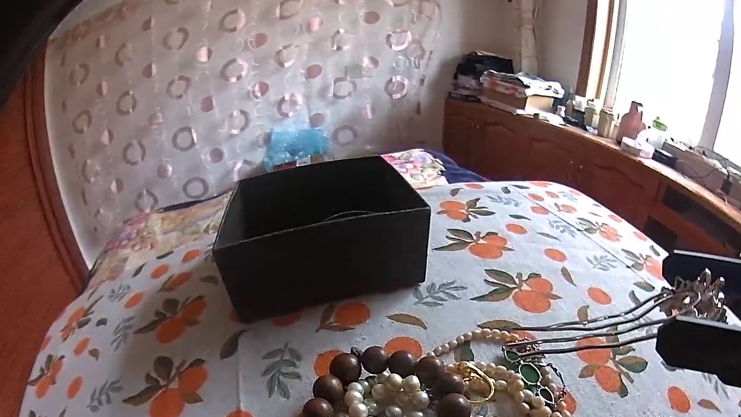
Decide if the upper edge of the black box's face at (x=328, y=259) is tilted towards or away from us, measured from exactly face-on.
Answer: Towards
